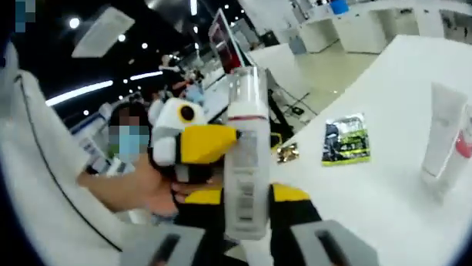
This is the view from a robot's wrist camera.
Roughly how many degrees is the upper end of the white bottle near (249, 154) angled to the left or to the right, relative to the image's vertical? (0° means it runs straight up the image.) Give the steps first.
Ends: upper (252, 67); lower (245, 239)
Result: 2 degrees right
